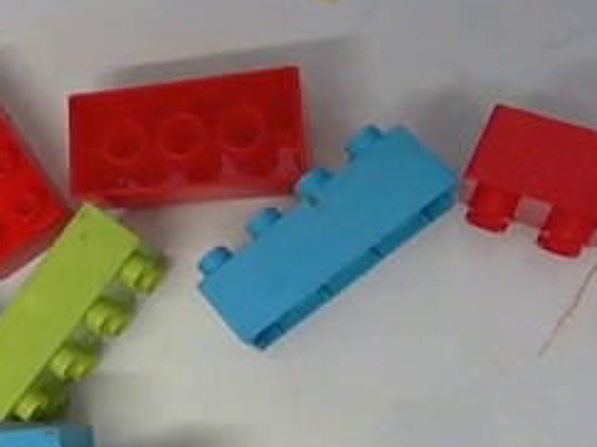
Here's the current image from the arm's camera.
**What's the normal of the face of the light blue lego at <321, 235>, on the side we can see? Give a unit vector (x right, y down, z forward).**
(-0.09, -0.19, -0.98)

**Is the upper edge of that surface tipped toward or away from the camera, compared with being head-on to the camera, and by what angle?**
away by 10°

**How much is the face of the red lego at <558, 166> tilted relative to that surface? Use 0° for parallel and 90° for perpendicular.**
1°

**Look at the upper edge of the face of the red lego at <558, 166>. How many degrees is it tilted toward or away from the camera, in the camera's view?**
away by 13°

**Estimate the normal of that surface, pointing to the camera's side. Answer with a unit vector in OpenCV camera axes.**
(-0.10, -0.17, -0.98)

